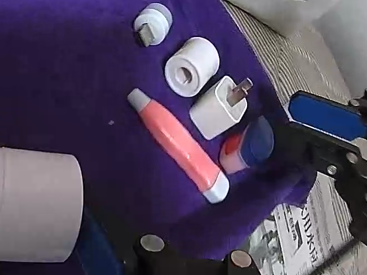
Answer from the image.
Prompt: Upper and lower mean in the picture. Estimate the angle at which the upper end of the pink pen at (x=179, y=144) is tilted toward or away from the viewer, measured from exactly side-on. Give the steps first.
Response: Ends: upper (x=131, y=91); lower (x=224, y=199)
Axis, lower to upper (right, down, forward): x=-0.67, y=-0.70, z=-0.26
Result: toward the viewer by 16 degrees

